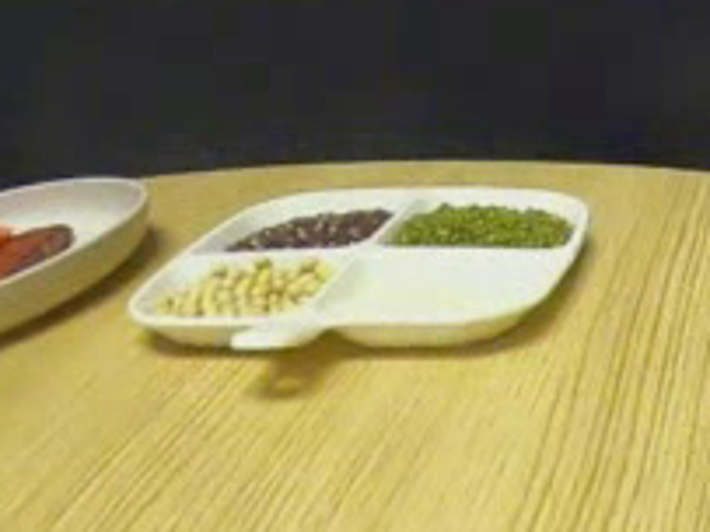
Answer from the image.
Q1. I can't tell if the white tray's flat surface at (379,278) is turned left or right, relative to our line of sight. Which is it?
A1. left

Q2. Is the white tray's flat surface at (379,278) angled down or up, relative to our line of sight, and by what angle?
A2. 68° up

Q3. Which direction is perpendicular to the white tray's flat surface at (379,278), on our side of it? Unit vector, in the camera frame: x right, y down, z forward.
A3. [-0.12, -0.92, -0.37]

